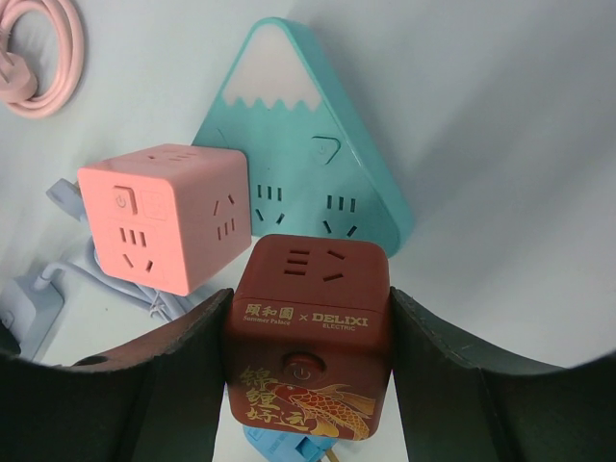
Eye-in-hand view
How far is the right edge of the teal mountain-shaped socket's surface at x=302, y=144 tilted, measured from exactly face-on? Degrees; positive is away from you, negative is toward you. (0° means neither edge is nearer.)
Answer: -22
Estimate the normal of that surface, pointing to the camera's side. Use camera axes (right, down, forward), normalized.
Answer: [-0.37, 0.31, -0.88]
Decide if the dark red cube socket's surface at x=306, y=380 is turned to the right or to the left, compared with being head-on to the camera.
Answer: left
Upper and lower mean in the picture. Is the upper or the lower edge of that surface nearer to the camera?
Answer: upper
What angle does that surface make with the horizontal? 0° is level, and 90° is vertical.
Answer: 23 degrees
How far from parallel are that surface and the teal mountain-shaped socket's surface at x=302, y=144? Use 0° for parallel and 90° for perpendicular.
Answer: 16 degrees
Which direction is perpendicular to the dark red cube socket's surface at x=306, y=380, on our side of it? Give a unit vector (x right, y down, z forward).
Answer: [-0.15, 0.48, -0.87]
